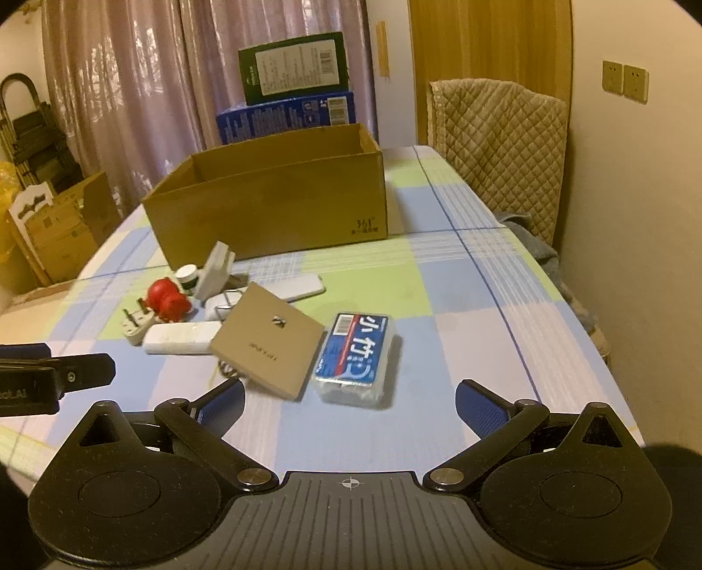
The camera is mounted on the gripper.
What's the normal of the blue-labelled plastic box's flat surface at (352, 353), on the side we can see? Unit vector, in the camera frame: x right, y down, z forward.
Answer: [-0.16, -0.75, -0.65]
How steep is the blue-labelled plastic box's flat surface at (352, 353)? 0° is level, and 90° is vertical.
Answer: 5 degrees
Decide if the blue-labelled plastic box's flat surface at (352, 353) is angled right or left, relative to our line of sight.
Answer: left
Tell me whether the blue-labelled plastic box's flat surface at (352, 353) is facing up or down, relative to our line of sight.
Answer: up
